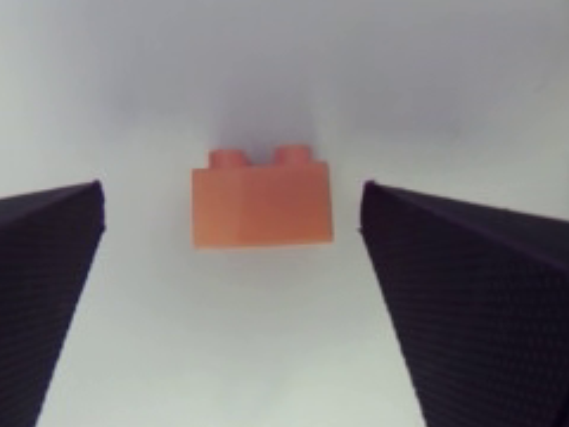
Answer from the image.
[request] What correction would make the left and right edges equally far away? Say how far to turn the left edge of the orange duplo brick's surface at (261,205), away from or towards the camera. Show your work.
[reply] Normal (right, down, forward): [-0.01, 0.02, -1.00]
Result: turn it towards the camera by 3°
